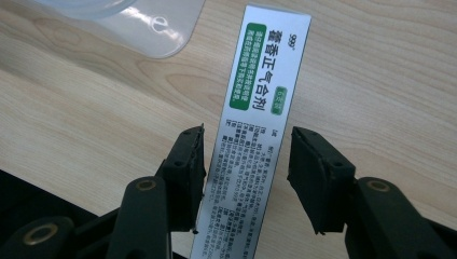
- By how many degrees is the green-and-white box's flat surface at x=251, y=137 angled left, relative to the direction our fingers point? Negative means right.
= 7
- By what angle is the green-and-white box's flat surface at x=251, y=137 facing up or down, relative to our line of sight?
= Down by 6 degrees.
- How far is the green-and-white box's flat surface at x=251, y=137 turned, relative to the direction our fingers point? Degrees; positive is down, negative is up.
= -14
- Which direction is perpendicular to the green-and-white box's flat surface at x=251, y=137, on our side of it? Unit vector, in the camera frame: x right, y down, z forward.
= [-0.10, 0.07, -0.99]
